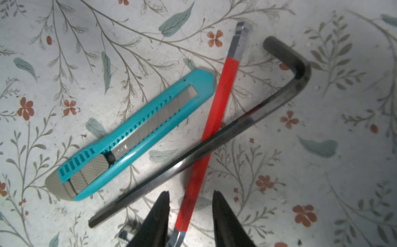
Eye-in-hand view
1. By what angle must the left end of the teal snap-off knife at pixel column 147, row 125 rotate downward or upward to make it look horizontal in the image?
turn it up by 39 degrees
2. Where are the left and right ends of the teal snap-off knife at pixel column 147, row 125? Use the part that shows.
column 56, row 198 and column 211, row 73
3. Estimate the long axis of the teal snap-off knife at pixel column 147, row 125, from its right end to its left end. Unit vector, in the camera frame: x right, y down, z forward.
[-0.80, 0.59, 0.02]
